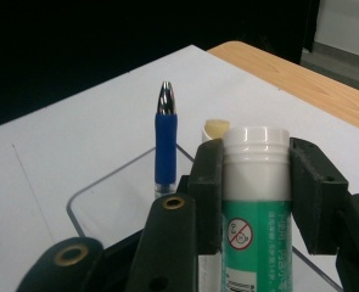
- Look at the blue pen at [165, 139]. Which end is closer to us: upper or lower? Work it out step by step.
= Ends: upper [167, 82]; lower [164, 197]
Axis, lower to upper (right, down, forward): x=0.04, y=-0.97, z=-0.24
Result: the upper end
